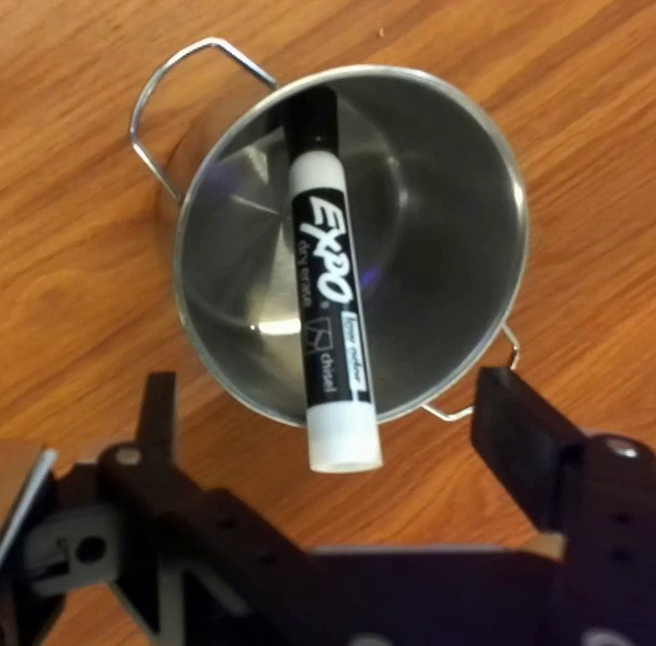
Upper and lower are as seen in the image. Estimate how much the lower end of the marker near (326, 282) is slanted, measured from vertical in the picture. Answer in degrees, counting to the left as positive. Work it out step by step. Ends: lower (343, 472); upper (309, 87)
Result: -5
